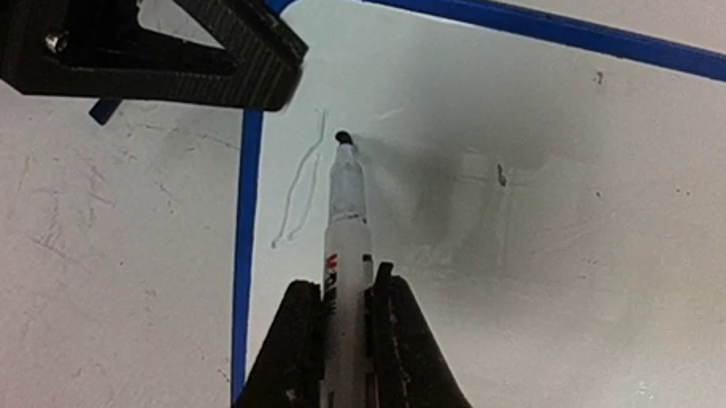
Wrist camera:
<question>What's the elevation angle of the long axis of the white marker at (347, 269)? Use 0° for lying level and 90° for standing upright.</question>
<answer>29°.</answer>
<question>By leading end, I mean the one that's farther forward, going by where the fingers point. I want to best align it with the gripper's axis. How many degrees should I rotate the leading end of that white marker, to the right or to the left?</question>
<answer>Turn it left by 1°.</answer>
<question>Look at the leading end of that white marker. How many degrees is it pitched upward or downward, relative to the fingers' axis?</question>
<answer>Down by 7°.</answer>
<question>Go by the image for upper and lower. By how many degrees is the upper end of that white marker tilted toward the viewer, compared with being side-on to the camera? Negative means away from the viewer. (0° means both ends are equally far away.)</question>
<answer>-49</answer>
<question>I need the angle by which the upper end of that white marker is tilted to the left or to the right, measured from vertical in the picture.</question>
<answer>0°.</answer>
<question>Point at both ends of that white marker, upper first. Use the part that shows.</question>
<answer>(347, 132) and (346, 407)</answer>
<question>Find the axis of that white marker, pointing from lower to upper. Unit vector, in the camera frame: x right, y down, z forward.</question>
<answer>x=-0.02, y=-0.61, z=0.79</answer>
